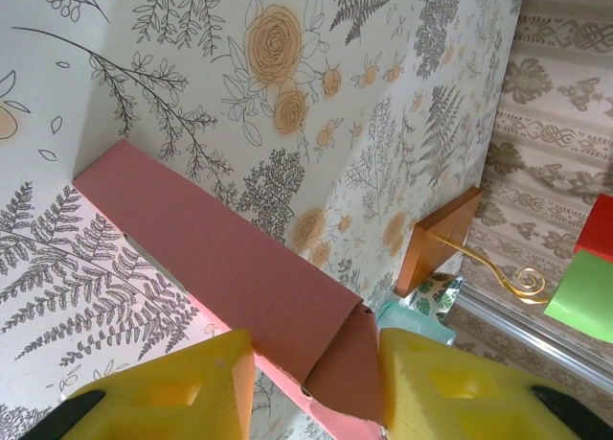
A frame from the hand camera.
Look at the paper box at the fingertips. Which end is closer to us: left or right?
Right
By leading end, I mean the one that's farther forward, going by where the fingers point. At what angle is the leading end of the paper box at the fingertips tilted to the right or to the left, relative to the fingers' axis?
49° left
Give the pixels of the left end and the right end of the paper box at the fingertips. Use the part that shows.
(100, 157) and (396, 410)
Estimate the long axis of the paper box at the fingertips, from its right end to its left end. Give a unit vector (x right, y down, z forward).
[-0.73, -0.48, 0.48]
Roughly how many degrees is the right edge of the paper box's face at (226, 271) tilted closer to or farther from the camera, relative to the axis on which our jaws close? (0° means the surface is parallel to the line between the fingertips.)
12° closer
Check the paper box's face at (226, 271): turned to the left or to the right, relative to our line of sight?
Left
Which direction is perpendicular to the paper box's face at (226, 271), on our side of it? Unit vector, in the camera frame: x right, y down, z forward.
[-0.23, -0.52, -0.82]
